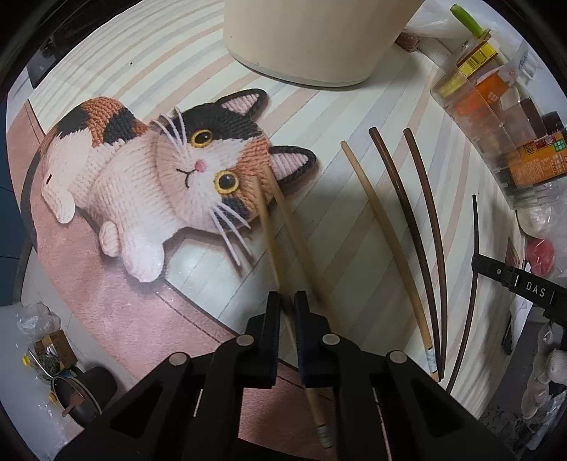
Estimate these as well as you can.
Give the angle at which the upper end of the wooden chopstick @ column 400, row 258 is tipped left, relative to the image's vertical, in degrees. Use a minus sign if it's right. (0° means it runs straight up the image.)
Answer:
21
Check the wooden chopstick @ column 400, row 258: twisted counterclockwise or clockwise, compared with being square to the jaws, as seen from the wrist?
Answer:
Counterclockwise.
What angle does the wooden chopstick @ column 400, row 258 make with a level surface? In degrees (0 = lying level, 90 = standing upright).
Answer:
0°.
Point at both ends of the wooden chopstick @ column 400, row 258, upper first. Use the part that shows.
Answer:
column 341, row 142 and column 435, row 382
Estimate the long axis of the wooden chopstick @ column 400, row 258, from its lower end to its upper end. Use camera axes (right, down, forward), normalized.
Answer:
x=-0.45, y=-0.89, z=0.06
